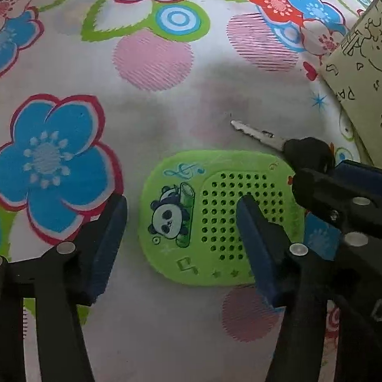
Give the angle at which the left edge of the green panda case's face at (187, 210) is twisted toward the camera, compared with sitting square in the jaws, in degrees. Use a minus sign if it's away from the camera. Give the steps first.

Normal (right, down, forward): x=0.12, y=-0.18, z=-0.98
Line between the fingertips: x=1.00, y=0.00, z=0.06
Result: 3

